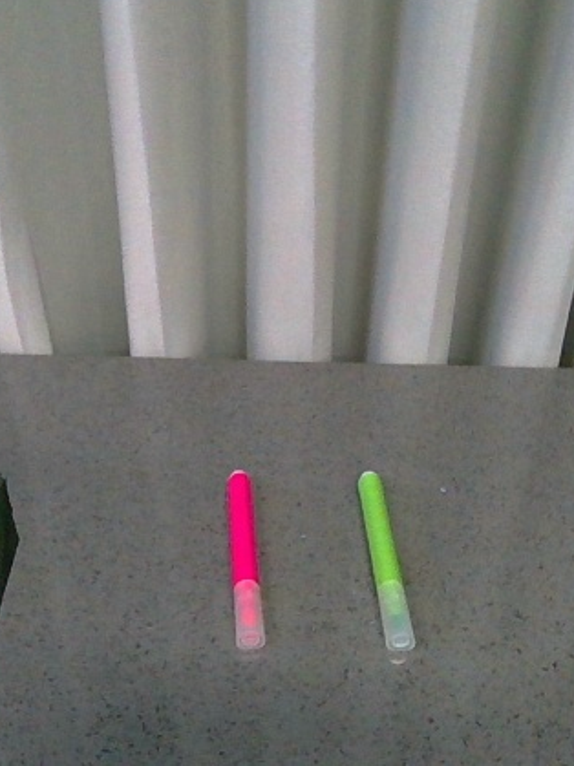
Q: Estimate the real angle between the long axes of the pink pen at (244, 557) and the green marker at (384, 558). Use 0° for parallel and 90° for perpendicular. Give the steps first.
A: Ends: lower (251, 649); upper (238, 470)
Axis, upper to lower (right, down, forward): [0.11, 0.57, -0.82]
Other ends: upper (367, 472); lower (402, 651)
Other axis, lower to upper: [-0.04, -0.57, 0.82]
Result: 4°.
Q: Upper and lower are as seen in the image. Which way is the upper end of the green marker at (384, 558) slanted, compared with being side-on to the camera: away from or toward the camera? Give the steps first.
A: Ends: upper (367, 472); lower (402, 651)
Axis, lower to upper (right, down, forward): [-0.04, -0.57, 0.82]
Result: Away from the camera.
